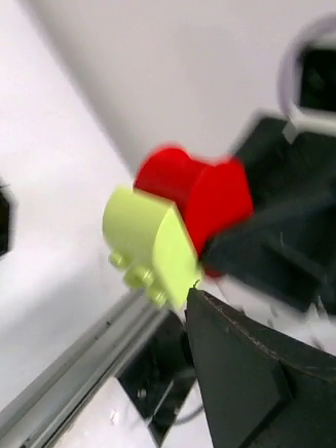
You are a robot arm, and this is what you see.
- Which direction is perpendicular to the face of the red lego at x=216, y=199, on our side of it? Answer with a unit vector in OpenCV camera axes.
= [0.69, 0.26, -0.68]
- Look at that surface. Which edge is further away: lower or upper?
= lower
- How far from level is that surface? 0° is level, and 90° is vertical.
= 43°
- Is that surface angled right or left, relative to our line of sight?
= right
